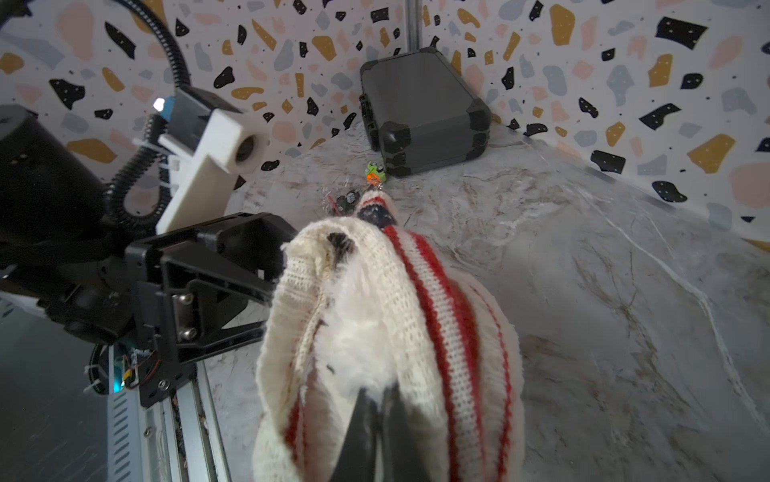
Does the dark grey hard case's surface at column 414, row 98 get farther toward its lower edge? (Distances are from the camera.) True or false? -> False.
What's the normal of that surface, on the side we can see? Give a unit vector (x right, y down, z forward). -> x=-0.13, y=-0.61, z=-0.79
